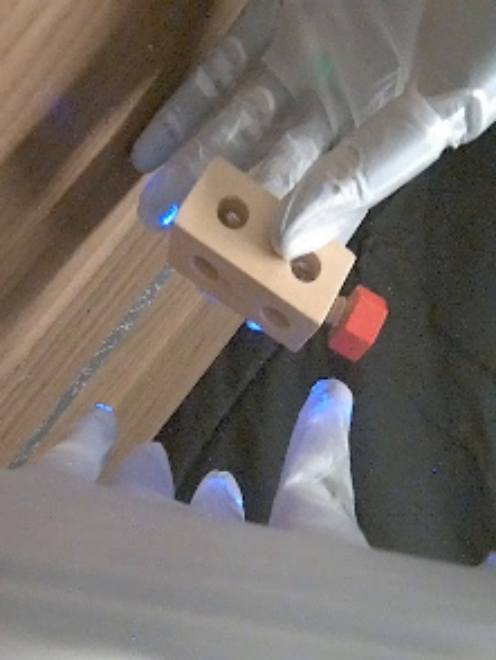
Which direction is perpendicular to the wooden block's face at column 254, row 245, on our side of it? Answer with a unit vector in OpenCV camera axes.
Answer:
(0.13, -0.31, -0.94)
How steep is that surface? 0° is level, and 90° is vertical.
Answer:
82°
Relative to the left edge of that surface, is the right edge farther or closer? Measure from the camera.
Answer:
Farther
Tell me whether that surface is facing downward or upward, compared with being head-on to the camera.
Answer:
Up
